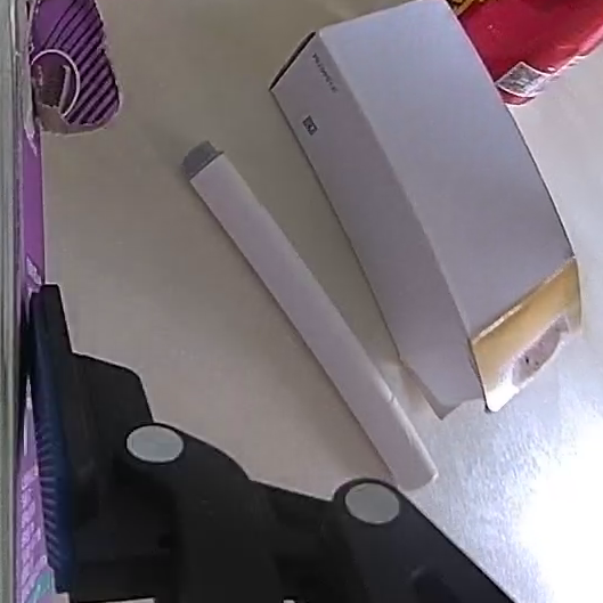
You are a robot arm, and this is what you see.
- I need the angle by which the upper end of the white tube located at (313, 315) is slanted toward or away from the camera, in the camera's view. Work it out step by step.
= Ends: upper (192, 148); lower (423, 487)
Axis, lower to upper (right, down, forward): [-0.58, -0.80, -0.15]
Result: 11° toward
